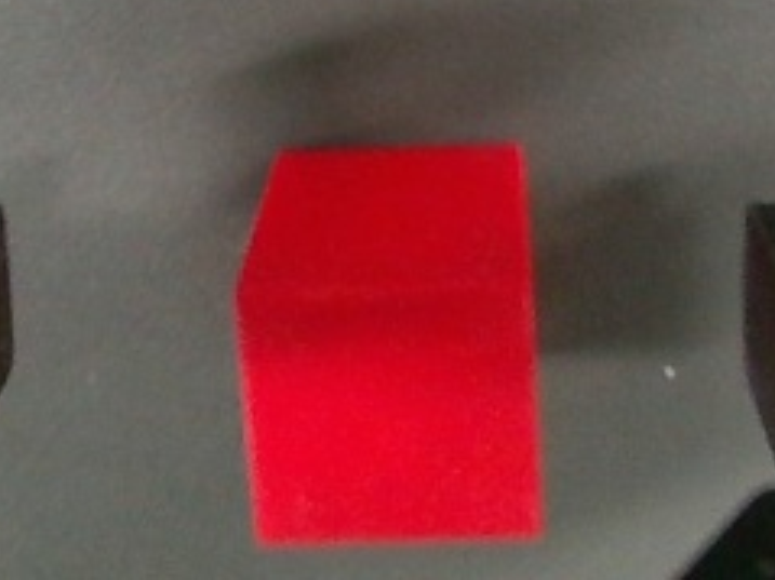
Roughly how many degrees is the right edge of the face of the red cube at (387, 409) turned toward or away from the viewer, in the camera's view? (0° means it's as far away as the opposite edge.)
toward by 3 deg
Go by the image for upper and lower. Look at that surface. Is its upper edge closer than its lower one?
yes
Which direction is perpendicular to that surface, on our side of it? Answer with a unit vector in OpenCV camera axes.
(-0.05, 0.52, -0.85)
